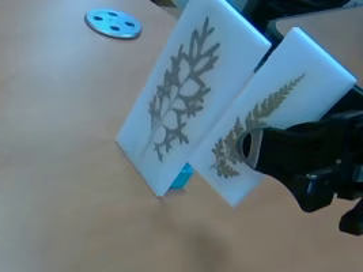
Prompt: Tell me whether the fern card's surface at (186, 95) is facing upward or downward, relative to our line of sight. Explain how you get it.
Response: Normal (right, down, forward): (-0.69, -0.08, -0.72)
Result: Upward

